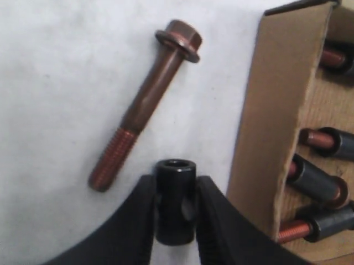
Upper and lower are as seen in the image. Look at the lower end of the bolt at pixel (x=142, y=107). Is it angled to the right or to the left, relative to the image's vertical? Left.
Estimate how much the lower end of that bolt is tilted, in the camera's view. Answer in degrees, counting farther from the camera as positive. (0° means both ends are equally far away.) 4
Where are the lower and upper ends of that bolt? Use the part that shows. (x=95, y=190) and (x=189, y=25)
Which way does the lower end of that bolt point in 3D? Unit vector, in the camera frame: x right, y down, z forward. [-0.50, 0.86, 0.07]
